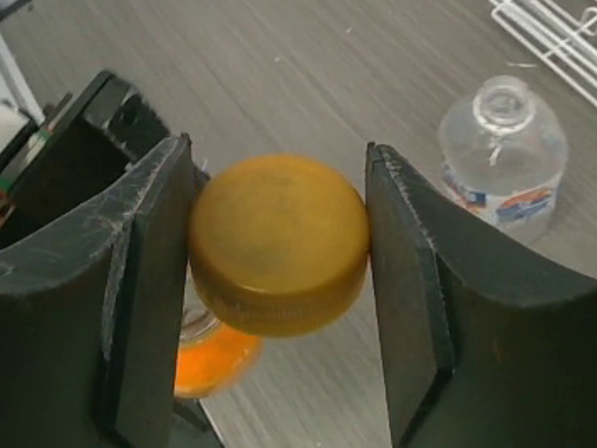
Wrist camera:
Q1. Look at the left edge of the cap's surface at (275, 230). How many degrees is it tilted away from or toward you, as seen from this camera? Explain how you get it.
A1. Normal (right, down, forward): (0.03, -0.55, -0.84)
Result: 0 deg

